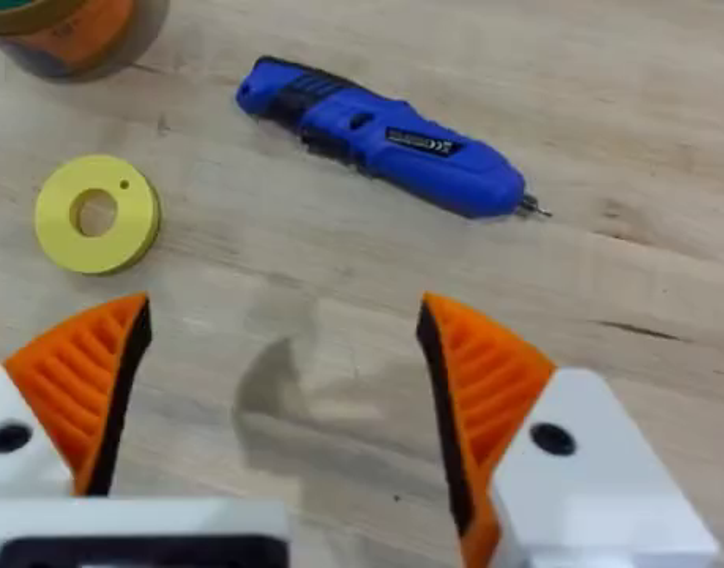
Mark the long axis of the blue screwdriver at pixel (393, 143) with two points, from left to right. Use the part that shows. (244, 74) and (549, 215)
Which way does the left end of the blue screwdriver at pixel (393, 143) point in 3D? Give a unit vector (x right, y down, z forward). [-0.89, -0.46, 0.02]
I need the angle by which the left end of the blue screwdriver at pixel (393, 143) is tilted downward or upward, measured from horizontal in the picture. Upward by 25°
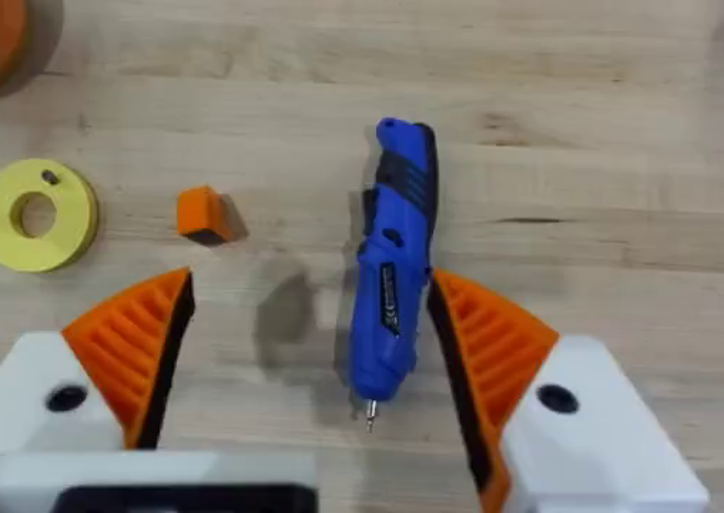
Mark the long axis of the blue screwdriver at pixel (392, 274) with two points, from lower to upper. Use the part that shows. (368, 430) and (415, 120)
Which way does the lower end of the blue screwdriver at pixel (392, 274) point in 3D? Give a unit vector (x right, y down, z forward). [-0.15, 0.98, -0.11]
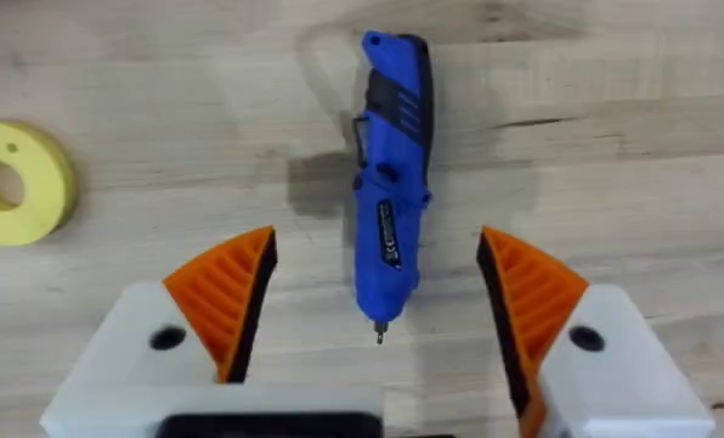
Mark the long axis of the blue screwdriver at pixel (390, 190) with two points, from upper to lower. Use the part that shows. (399, 31) and (382, 343)
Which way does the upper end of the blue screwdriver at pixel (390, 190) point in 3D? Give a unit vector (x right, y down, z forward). [0.04, -0.97, -0.25]
